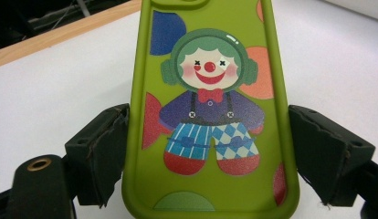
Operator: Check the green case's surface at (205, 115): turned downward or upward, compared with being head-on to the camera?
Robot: Upward
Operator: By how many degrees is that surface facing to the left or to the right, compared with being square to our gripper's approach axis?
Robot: 0°
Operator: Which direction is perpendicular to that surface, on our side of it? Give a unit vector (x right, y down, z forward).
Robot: (0.00, -0.31, -0.95)
